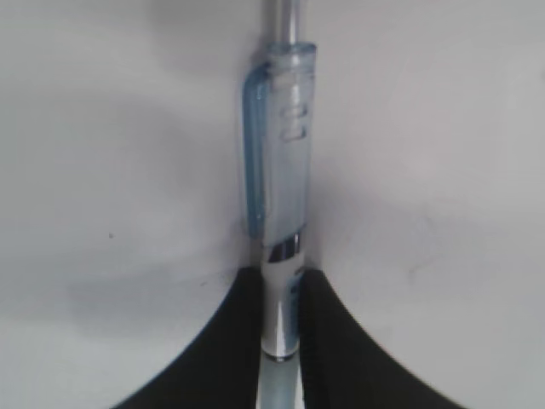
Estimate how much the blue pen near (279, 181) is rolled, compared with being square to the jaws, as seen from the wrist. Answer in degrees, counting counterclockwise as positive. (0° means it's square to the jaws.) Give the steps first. Ends: lower (282, 360); upper (277, 0)
Axis, upper to lower (right, down, forward): (0.02, 0.90, 0.44)
Fingers: (0.01, -0.39, 0.92)
Result: 1
